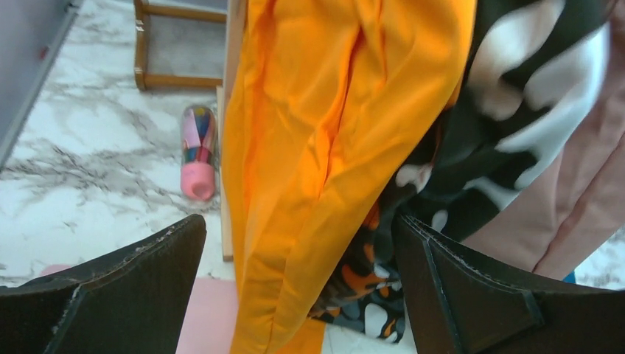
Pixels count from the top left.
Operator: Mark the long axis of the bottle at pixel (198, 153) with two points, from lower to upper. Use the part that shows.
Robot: (199, 201) and (198, 104)
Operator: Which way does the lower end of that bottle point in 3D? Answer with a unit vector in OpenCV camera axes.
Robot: (0.15, 0.90, -0.41)
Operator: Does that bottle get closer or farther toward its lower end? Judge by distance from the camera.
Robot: closer
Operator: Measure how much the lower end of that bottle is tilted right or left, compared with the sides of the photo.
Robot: 0°
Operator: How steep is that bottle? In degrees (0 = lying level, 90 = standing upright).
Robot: 4°
